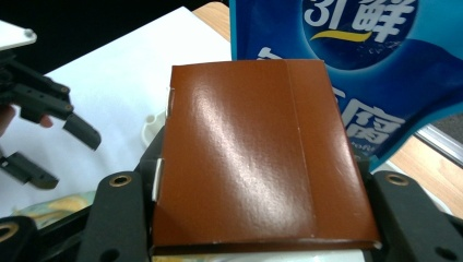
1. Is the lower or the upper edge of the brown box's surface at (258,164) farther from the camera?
Upper
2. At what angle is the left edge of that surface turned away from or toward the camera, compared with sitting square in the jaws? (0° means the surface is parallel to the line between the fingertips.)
Away by 2°
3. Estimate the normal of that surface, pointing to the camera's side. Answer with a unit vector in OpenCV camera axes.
(-0.03, -0.52, -0.85)
